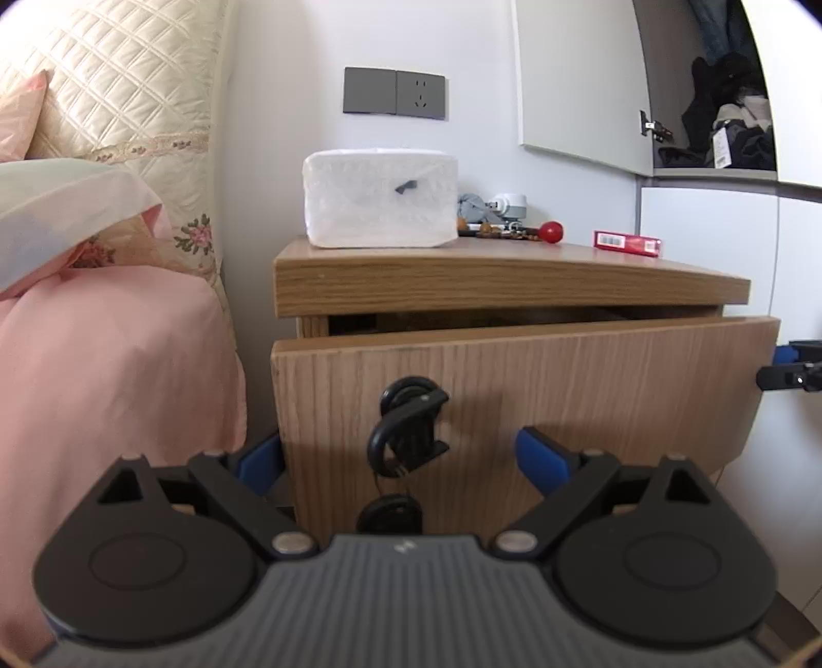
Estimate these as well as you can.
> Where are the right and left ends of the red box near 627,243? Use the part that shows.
660,249 and 593,239
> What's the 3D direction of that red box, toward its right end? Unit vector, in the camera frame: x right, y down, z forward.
x=0.70, y=0.21, z=-0.68
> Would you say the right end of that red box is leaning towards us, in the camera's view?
Yes.
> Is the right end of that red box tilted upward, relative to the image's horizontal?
No.
